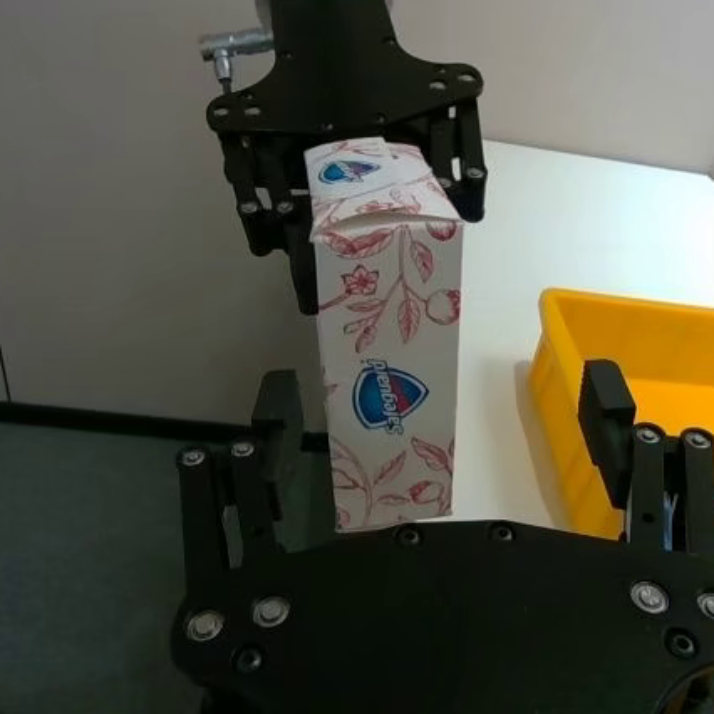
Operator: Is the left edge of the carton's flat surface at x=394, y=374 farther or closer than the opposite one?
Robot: closer
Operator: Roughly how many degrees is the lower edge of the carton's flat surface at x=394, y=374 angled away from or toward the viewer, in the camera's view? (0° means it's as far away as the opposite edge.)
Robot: away from the viewer by 34 degrees
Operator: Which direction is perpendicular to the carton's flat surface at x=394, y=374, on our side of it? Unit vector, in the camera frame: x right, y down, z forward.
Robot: [0.11, 0.52, -0.84]
